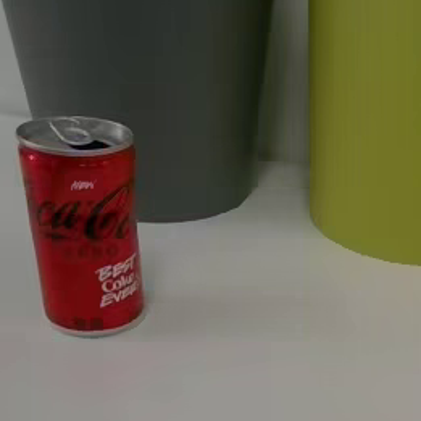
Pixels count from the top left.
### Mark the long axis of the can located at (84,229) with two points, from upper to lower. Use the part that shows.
(76,116) and (93,335)

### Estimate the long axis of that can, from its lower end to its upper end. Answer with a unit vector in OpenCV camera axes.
x=0.06, y=-0.92, z=-0.38

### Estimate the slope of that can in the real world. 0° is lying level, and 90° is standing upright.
88°

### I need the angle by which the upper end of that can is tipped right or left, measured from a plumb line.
2° right

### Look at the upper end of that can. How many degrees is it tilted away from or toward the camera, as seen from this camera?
25° toward

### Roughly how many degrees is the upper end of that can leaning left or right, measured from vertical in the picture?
4° left

